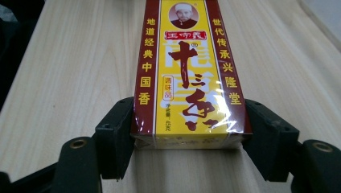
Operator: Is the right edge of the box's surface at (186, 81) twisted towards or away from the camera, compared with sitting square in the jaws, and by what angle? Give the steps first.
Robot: Normal (right, down, forward): (0.01, -0.47, -0.88)
Line between the fingertips: (1.00, 0.01, 0.01)
Result: 0 degrees
